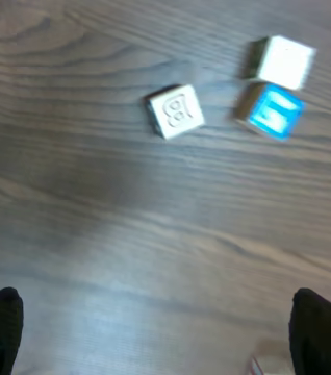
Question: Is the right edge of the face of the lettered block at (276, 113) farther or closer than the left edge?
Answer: Farther

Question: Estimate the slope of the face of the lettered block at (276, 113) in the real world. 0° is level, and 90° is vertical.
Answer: 2°

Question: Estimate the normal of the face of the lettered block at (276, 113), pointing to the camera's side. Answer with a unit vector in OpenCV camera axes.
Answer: [0.12, 0.24, -0.96]

